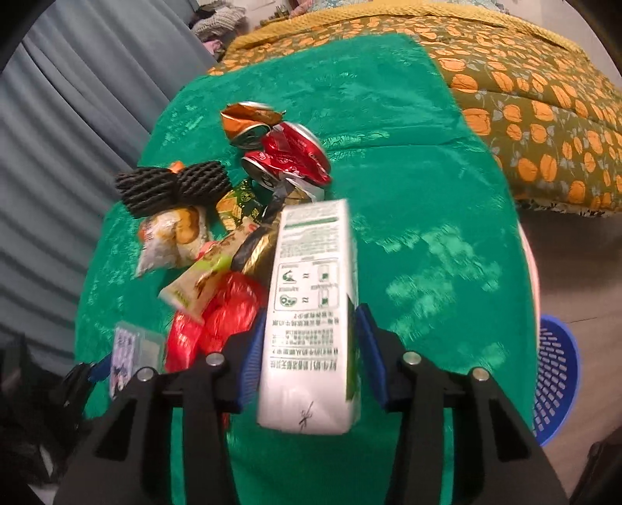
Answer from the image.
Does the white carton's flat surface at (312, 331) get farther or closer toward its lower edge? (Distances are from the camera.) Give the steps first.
Normal (right, down, forward): x=-0.25, y=-0.55, z=-0.79
Result: Closer
